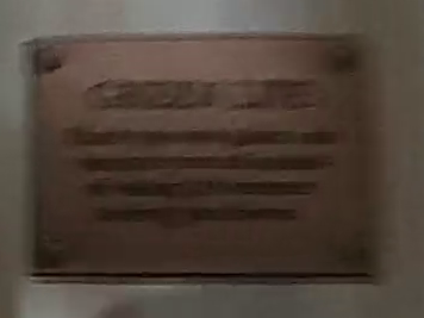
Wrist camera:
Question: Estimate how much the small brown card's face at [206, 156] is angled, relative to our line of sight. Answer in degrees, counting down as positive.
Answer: -9

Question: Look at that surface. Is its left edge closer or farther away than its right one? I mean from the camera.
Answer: Closer

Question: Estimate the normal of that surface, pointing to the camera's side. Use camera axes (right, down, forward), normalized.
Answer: [0.16, -0.16, -0.97]

